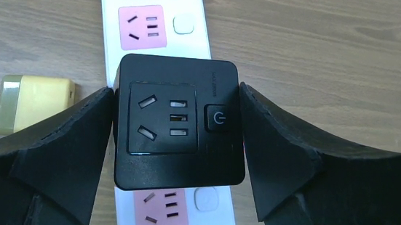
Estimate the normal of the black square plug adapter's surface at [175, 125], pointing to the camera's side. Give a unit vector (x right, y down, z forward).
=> [0.31, -0.13, -0.94]
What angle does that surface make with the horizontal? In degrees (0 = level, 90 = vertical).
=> 10°
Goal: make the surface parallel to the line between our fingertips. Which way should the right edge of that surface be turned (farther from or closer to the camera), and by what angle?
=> turn it 16° closer to the camera
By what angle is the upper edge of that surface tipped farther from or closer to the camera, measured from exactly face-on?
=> 5° farther
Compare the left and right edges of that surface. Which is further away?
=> right
